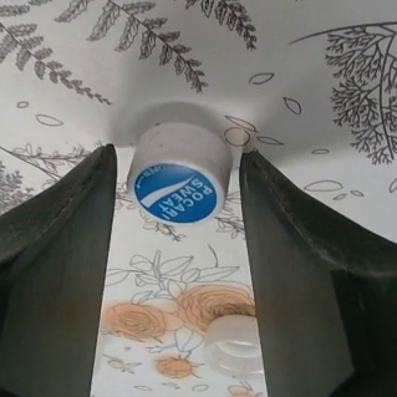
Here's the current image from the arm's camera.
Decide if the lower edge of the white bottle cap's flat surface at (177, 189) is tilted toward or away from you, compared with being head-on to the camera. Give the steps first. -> Normal (right, down, forward): x=-0.08, y=0.70, z=-0.71
Result: Away from me.
